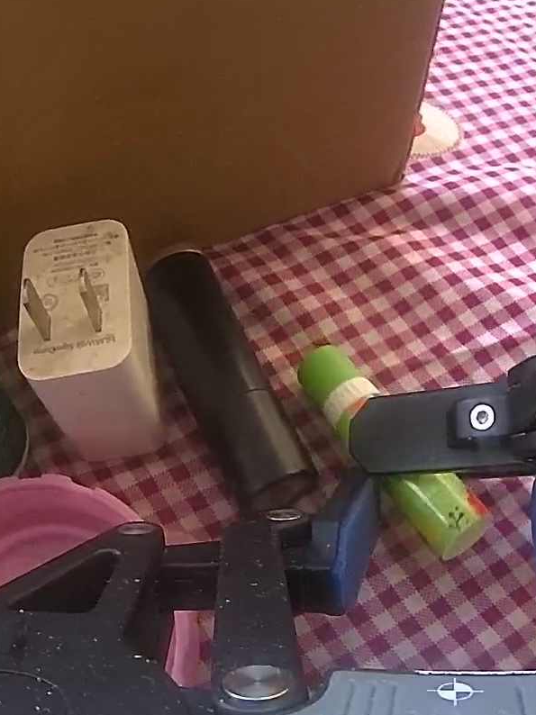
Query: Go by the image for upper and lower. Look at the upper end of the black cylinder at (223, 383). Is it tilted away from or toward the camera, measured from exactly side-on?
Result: Away
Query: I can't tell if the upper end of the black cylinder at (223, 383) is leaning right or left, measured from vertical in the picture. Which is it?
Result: Left
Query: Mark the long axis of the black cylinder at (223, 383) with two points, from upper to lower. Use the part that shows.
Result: (165, 255) and (287, 508)
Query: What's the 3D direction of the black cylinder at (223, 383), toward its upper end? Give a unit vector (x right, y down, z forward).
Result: x=-0.42, y=-0.80, z=0.43
